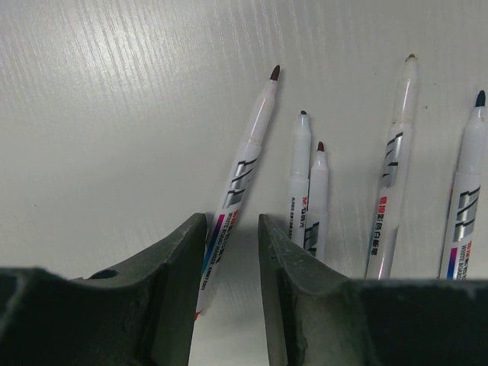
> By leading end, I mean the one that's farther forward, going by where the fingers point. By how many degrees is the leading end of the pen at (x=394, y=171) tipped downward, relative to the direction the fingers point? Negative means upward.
-50
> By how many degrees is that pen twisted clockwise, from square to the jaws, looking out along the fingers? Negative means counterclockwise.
7
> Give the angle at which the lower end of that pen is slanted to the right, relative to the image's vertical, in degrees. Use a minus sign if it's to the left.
-10
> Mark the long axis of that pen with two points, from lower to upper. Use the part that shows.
(x=375, y=280) and (x=414, y=54)
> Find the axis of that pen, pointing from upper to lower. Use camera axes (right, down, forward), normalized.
(-0.08, 0.98, 0.17)
